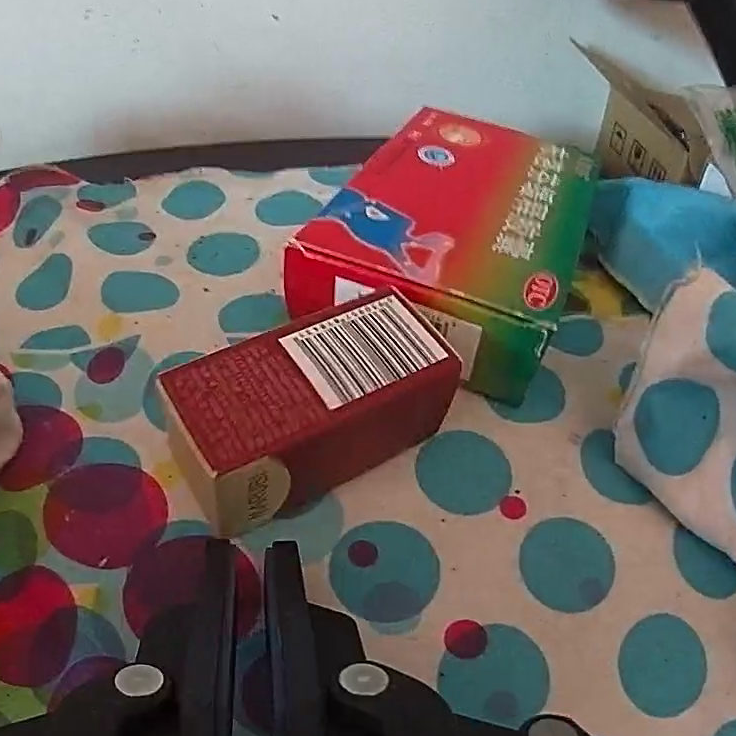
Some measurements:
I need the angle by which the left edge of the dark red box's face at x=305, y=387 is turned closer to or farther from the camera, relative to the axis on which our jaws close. 0°
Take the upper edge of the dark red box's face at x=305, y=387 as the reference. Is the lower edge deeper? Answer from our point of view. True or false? false
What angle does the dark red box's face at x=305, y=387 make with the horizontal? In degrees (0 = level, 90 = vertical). 7°
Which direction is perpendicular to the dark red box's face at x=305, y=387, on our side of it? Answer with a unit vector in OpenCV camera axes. x=0.16, y=-0.61, z=-0.77
